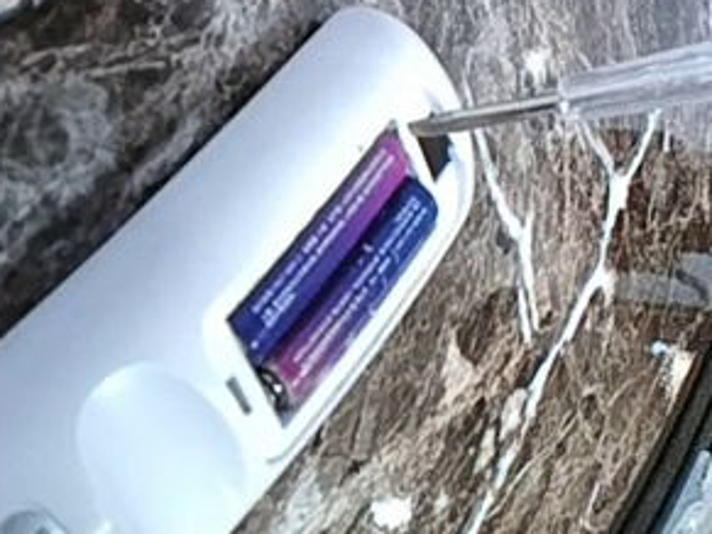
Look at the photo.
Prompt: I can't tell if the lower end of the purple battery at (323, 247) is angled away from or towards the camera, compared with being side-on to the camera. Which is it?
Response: towards

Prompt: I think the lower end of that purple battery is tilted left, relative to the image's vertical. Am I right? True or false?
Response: true

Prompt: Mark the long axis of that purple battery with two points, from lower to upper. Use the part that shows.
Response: (239, 349) and (403, 142)

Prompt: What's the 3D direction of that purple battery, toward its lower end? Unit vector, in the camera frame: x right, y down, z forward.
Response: [-0.50, 0.64, -0.58]

